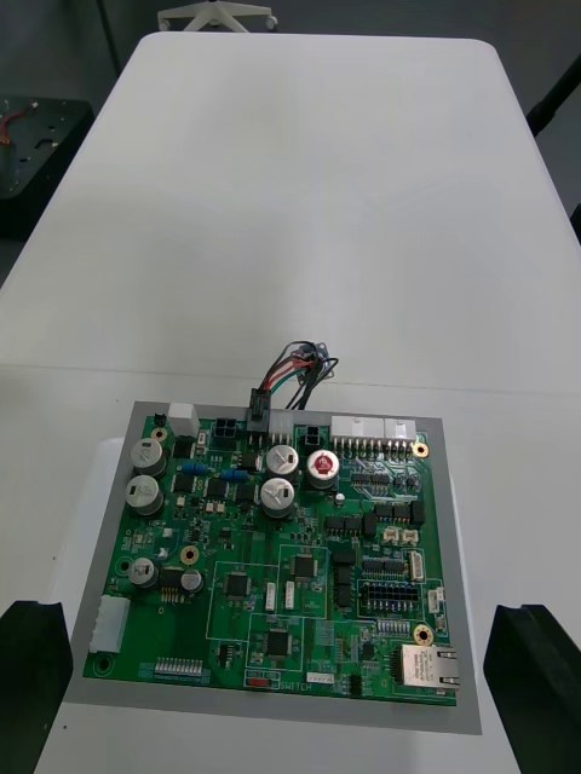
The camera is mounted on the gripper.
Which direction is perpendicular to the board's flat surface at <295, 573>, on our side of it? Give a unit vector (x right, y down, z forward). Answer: (0.00, -0.52, -0.85)
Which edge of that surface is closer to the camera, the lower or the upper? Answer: lower
